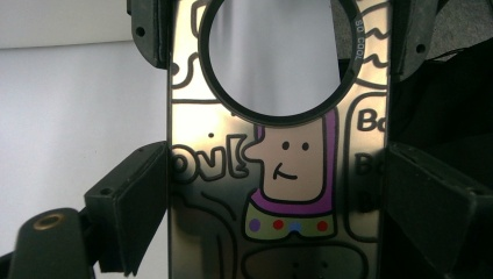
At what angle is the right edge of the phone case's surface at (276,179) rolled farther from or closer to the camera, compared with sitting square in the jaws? closer to the camera by 2 degrees
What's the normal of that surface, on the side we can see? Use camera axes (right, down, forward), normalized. x=-0.04, y=0.05, z=-1.00
